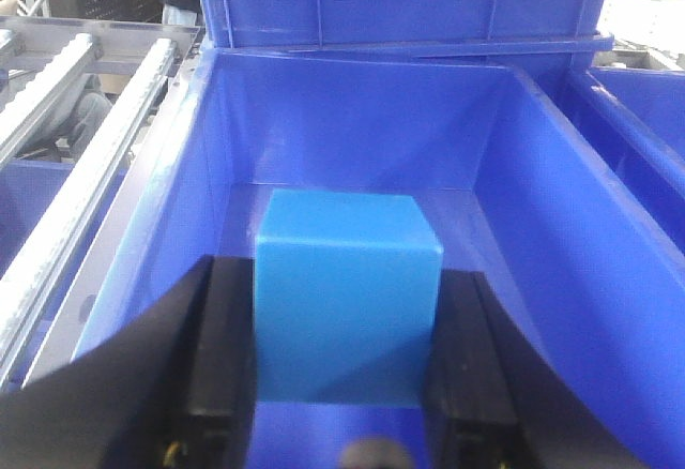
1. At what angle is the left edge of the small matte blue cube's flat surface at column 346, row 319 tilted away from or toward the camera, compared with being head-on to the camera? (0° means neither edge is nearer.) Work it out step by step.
Normal (right, down, forward): x=0.01, y=0.46, z=-0.89
Result: toward the camera by 1 degree
